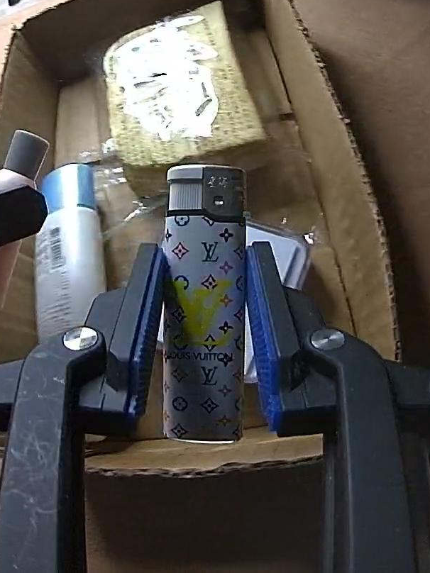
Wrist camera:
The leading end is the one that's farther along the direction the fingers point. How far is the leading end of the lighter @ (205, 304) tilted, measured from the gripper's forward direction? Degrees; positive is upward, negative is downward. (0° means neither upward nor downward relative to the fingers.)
58
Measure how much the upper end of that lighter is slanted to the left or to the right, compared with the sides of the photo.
right by 1°
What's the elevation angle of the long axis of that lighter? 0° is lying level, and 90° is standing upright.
13°
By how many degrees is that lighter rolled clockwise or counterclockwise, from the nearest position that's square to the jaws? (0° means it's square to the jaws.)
CW by 1°
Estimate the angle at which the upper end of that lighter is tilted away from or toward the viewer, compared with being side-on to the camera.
toward by 4°
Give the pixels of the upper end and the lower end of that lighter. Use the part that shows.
(208, 164) and (202, 442)
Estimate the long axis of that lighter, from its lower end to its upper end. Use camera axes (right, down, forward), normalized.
[0.02, -1.00, -0.02]
